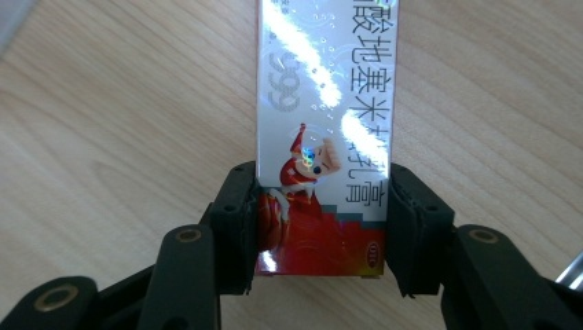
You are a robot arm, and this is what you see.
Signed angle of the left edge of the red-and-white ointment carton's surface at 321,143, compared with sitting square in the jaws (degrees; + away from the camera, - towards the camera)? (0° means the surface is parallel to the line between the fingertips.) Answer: 1
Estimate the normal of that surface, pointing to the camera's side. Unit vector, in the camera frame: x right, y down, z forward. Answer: x=0.00, y=0.10, z=-0.99
